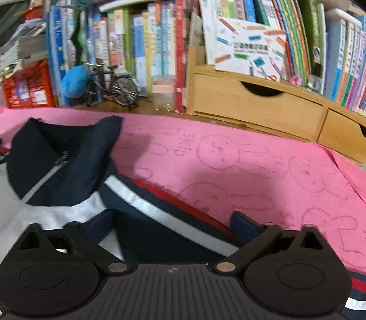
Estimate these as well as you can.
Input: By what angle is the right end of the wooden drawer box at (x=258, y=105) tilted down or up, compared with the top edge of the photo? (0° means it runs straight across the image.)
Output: 15 degrees down
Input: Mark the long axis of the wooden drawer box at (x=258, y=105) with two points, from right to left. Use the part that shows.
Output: (x=322, y=126) and (x=190, y=91)
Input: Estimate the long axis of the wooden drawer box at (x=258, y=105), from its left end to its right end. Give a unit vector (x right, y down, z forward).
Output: x=0.94, y=0.24, z=-0.23
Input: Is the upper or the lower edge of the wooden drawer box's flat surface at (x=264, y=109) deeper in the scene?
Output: Lower
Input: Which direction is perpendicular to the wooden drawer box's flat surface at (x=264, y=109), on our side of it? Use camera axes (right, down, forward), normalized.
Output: x=-0.32, y=0.48, z=-0.82
